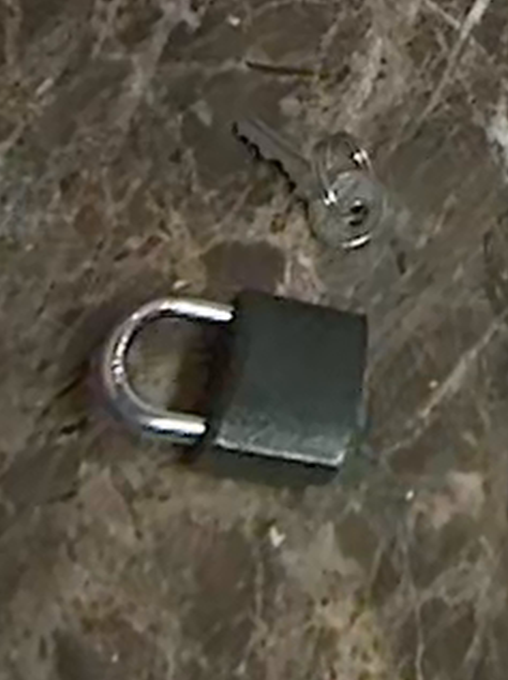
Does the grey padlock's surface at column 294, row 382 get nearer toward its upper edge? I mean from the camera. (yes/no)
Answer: No
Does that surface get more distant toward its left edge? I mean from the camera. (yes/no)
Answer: No
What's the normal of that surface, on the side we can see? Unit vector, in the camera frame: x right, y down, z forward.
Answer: (0.41, -0.39, -0.83)
